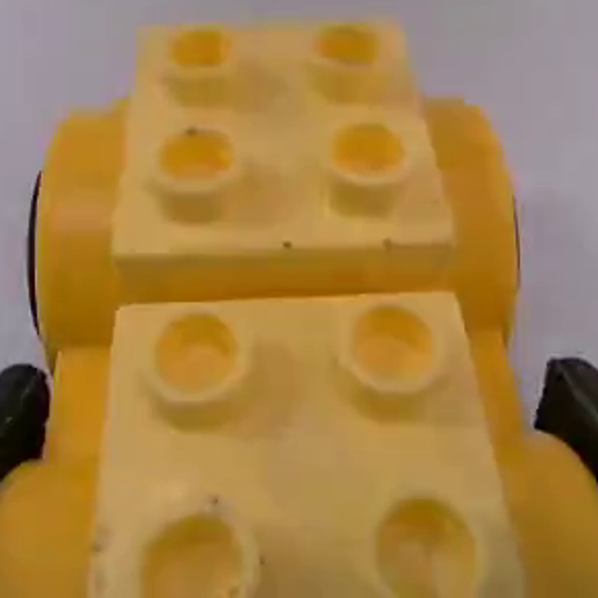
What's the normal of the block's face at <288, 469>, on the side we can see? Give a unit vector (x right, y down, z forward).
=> x=0.01, y=-0.52, z=-0.85
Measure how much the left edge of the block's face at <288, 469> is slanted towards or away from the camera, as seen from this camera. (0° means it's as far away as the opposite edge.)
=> 0°
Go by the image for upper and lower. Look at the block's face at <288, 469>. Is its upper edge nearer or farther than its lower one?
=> farther
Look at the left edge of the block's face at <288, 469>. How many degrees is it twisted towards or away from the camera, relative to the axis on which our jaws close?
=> 2° towards
